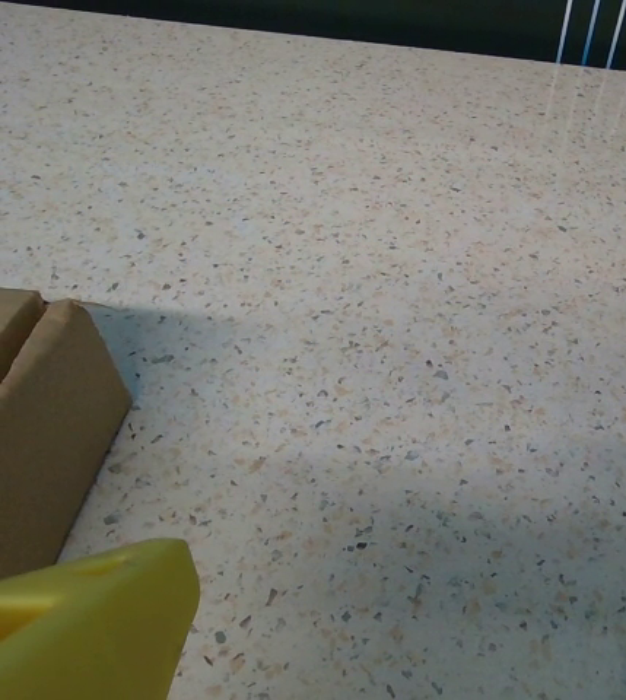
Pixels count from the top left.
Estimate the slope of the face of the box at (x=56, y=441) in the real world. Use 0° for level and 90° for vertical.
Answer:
88°
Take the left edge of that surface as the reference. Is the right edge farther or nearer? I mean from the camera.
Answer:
farther
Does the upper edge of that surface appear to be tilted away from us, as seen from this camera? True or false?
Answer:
false
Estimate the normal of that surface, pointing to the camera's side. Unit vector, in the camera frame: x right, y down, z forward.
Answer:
x=0.98, y=0.11, z=-0.19
